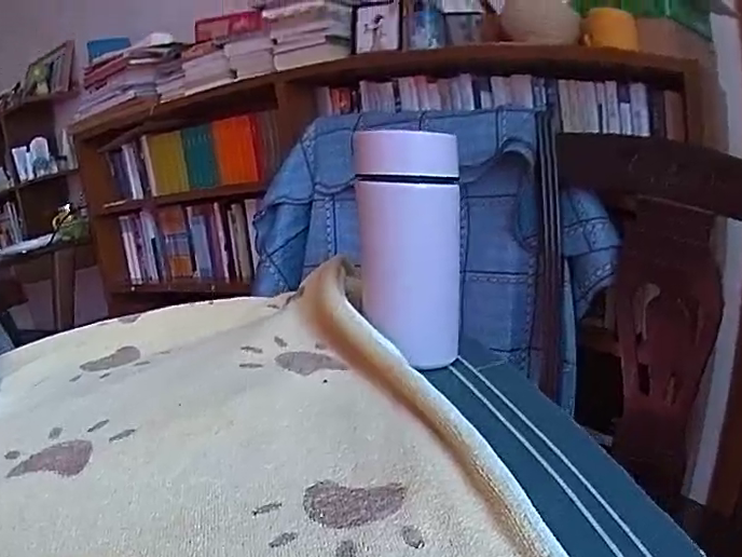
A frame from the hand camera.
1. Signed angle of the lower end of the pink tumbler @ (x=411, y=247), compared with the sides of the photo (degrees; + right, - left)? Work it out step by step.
Ends: lower (x=413, y=368); upper (x=403, y=128)
Result: 2
